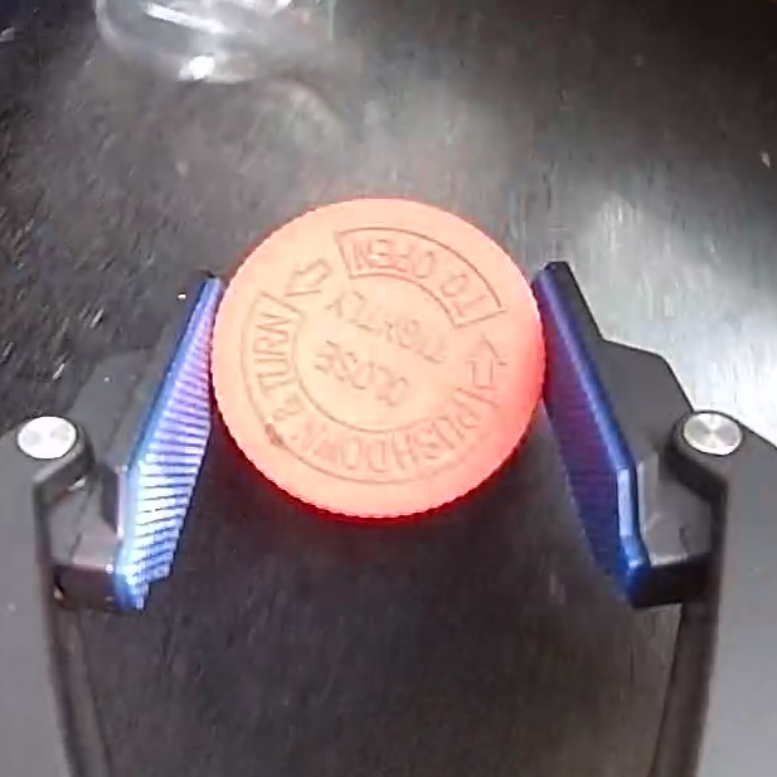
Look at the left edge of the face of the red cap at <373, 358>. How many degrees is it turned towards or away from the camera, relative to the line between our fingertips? 0°
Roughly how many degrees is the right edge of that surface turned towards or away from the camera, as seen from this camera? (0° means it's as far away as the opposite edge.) 0°
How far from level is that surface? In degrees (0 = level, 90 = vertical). 4°
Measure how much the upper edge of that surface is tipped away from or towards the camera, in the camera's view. 15° away from the camera
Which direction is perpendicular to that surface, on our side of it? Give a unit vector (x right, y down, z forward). [0.02, -0.22, -0.97]
